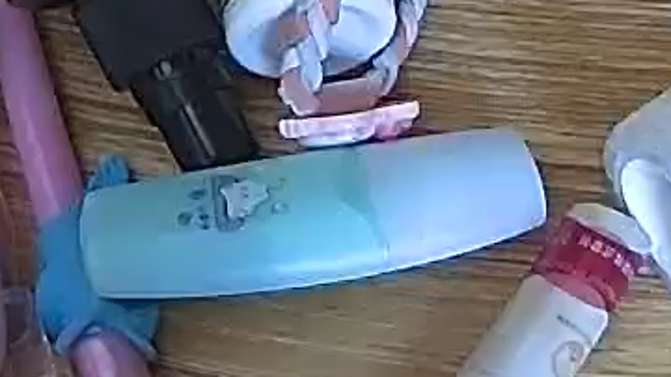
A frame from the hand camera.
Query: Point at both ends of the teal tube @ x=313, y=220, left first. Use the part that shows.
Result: x=82, y=255 and x=540, y=169
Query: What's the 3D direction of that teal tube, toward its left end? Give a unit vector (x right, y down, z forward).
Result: (-0.98, 0.18, -0.12)
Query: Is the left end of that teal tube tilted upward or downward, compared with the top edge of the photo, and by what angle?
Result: 11° down
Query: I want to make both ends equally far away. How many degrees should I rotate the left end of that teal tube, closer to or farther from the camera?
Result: turn it 6° farther from the camera
